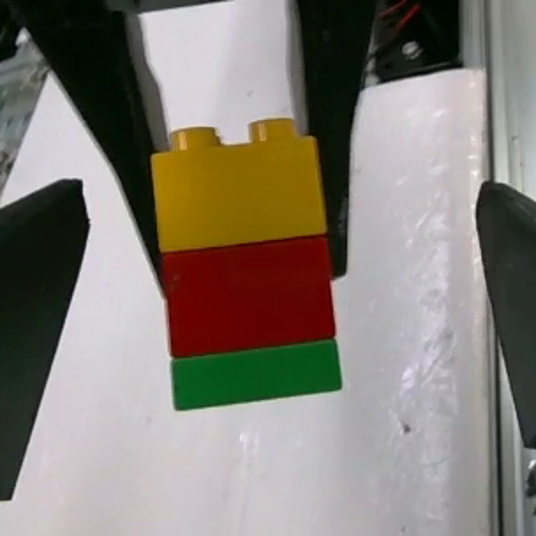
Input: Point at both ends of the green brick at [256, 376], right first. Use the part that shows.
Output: [338, 363] and [172, 388]
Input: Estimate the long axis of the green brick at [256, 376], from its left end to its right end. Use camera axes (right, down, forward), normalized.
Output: x=0.99, y=-0.13, z=-0.02
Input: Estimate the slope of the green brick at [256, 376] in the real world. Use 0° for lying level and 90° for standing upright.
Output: 28 deg
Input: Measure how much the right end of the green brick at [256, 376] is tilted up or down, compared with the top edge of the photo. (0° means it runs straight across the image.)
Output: 8 deg up
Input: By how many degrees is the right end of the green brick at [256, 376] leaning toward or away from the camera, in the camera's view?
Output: 3 deg toward
